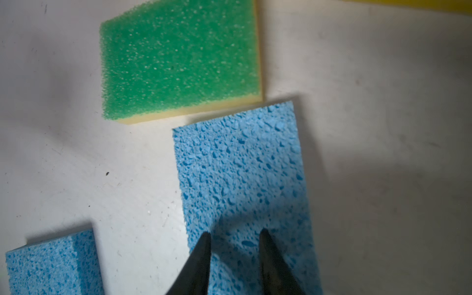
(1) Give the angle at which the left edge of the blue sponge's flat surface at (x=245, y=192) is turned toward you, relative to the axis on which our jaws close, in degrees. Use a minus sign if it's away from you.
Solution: -18
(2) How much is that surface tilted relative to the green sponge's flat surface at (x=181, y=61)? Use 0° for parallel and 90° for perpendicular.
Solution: 1°
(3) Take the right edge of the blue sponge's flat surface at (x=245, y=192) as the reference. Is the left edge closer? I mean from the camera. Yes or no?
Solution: no
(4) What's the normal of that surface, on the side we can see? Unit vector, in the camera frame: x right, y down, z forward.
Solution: x=-0.30, y=0.02, z=-0.95
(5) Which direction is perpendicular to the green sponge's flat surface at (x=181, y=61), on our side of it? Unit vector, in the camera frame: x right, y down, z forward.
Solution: x=-0.32, y=0.03, z=-0.95
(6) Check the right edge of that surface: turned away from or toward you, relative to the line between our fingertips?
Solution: toward
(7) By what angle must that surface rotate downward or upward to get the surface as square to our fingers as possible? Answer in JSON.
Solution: {"turn": "down", "degrees": 26}
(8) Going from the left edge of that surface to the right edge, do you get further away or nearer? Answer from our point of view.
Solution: nearer
